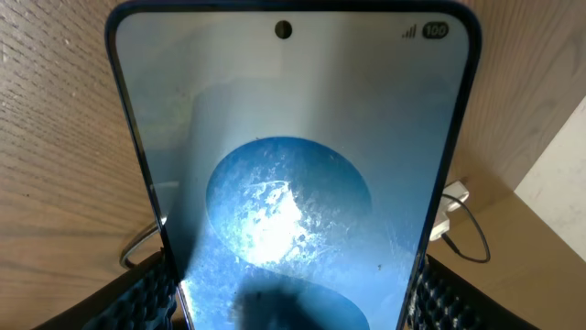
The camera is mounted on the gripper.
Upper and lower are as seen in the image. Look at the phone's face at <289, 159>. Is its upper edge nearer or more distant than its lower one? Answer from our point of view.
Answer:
nearer
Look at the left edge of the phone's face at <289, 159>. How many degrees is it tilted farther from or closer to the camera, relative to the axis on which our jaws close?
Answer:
3° farther from the camera
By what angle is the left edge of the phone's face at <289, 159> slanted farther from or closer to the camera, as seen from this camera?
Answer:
5° farther from the camera
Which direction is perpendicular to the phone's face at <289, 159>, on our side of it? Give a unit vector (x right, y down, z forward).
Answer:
(-0.07, 0.42, -0.90)
